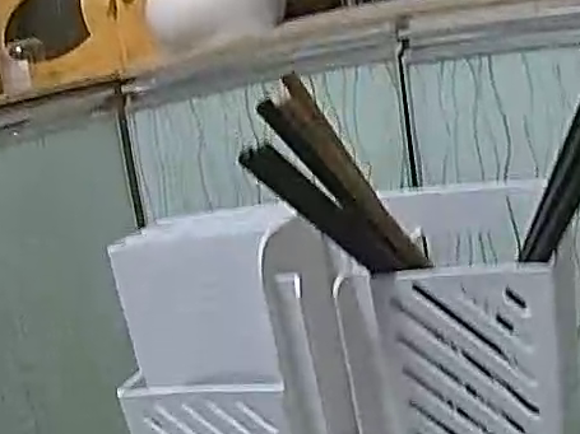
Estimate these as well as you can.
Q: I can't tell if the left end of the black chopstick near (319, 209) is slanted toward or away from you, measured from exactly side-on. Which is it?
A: Toward me
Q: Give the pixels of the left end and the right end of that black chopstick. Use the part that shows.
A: (246, 146) and (393, 274)
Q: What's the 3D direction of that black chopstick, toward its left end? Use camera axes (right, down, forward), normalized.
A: [-0.70, -0.59, -0.40]
